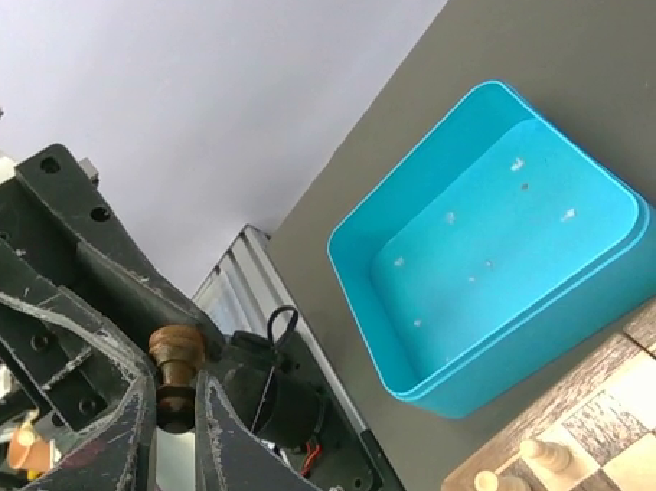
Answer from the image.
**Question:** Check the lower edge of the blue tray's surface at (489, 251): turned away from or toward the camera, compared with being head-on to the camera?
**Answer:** toward

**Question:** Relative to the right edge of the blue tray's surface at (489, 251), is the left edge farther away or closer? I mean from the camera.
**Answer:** farther away

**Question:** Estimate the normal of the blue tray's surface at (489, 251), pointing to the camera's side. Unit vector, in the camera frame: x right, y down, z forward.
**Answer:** x=-0.70, y=-0.40, z=-0.59

